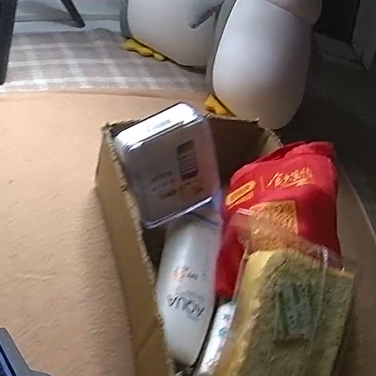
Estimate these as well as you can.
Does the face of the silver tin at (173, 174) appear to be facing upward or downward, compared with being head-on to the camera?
Down
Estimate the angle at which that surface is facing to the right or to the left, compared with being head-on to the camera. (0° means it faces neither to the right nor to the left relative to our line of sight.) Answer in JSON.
{"direction": "right", "degrees": 29}
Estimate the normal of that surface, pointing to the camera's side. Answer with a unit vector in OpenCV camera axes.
x=0.46, y=0.49, z=-0.74
